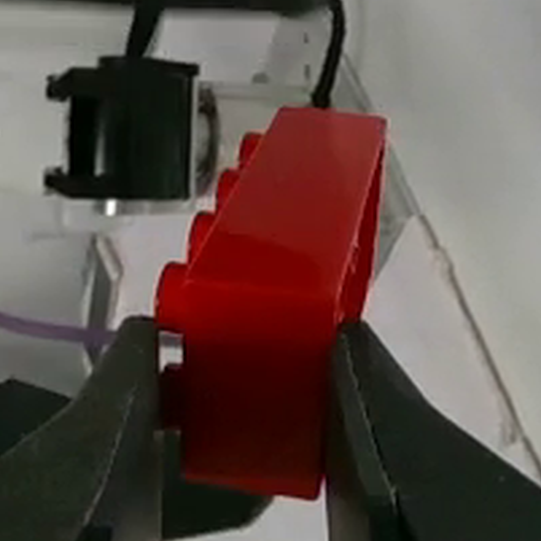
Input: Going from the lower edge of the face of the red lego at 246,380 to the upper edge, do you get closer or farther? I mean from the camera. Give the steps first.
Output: Normal (right, down, forward): (-0.11, 0.32, -0.94)
Result: closer
